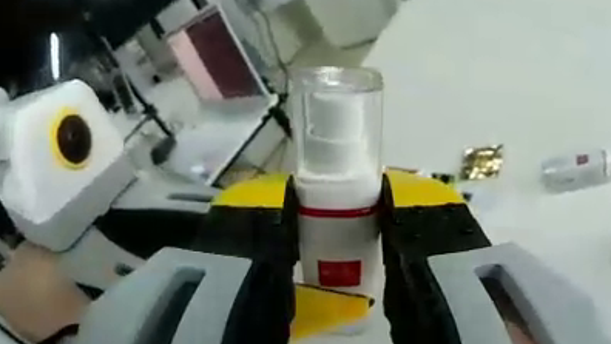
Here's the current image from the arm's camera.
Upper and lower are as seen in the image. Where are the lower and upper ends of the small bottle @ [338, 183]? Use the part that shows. [341, 297] and [335, 68]
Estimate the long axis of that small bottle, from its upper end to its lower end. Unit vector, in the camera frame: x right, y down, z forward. x=0.04, y=0.91, z=0.42
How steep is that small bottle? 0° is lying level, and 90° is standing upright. 57°.
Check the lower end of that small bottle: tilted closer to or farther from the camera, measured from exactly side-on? Farther.
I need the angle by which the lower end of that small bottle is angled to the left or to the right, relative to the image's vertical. Right by 1°.
